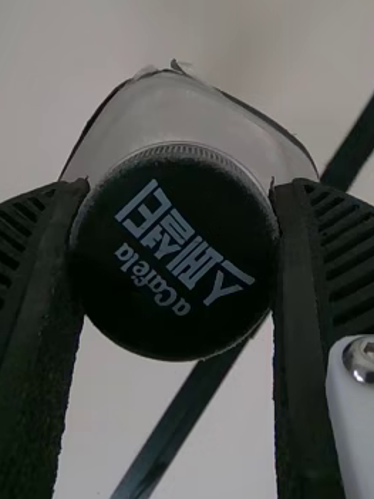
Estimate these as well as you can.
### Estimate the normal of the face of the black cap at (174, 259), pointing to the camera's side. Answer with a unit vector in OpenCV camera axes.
(-0.05, 0.38, -0.92)

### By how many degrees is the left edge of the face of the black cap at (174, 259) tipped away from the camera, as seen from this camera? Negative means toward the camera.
4

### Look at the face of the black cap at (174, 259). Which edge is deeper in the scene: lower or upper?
Lower.

